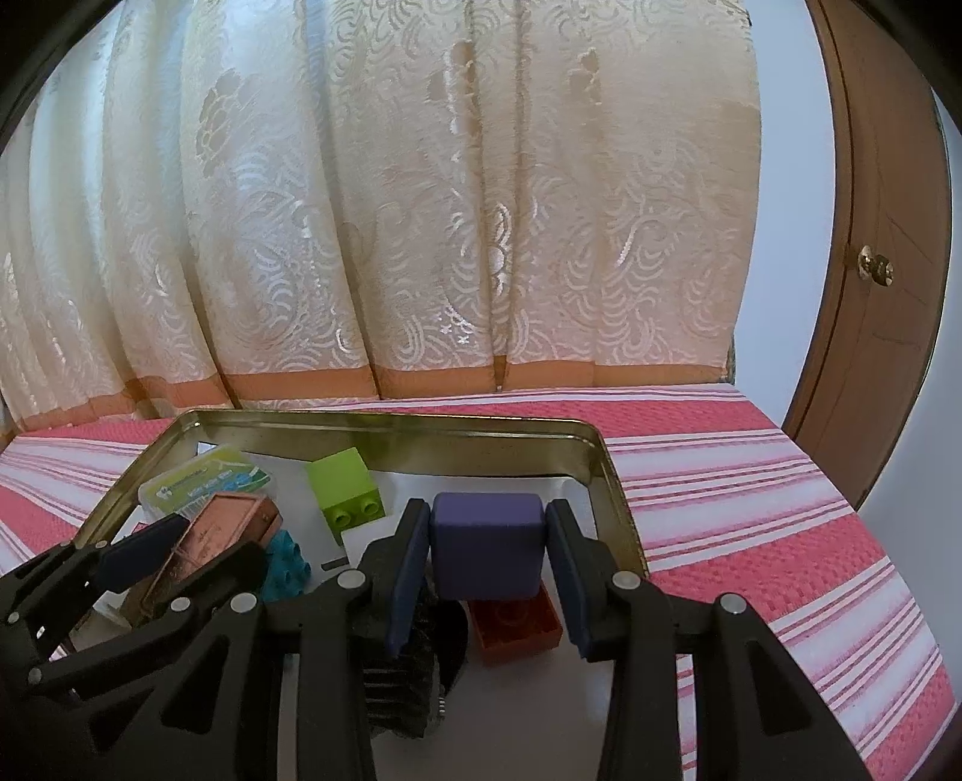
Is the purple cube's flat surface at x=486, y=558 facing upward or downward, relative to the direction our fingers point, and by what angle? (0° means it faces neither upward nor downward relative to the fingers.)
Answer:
2 deg down.
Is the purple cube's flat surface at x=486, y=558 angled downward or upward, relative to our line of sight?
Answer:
Down.
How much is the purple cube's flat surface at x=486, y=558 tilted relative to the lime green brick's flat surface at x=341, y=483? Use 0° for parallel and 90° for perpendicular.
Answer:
70 deg.
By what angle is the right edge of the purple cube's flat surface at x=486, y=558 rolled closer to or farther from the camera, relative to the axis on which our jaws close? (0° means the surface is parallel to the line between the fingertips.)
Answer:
1 deg farther.
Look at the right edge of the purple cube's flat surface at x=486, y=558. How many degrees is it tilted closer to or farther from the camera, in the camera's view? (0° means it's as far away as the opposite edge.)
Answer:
2 deg farther.
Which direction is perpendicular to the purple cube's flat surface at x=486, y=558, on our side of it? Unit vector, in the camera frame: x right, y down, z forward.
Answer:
x=0.01, y=0.24, z=-0.97
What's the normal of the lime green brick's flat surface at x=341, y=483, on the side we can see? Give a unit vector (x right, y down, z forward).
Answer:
x=0.00, y=-0.83, z=-0.55
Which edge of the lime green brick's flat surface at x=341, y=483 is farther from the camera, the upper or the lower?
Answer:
Upper.
